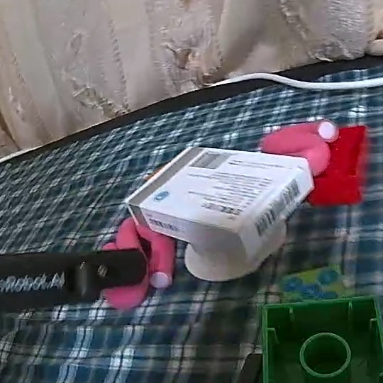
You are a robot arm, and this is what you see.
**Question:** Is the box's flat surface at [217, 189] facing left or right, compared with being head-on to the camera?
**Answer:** left

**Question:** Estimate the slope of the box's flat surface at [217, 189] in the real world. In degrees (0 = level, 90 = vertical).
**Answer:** 1 degree

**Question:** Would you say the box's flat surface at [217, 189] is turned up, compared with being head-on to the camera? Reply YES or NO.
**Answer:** YES

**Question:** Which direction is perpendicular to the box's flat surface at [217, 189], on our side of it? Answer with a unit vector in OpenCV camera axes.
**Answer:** x=-0.39, y=-0.80, z=-0.46

